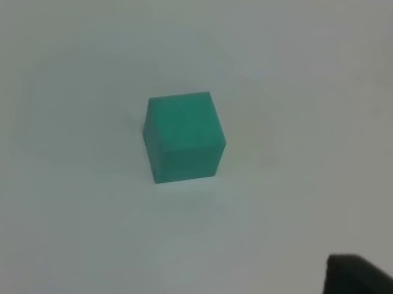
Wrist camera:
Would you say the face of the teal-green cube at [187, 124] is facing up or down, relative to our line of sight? up
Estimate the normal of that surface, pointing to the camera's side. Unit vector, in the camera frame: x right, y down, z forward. (0.11, -0.52, -0.85)
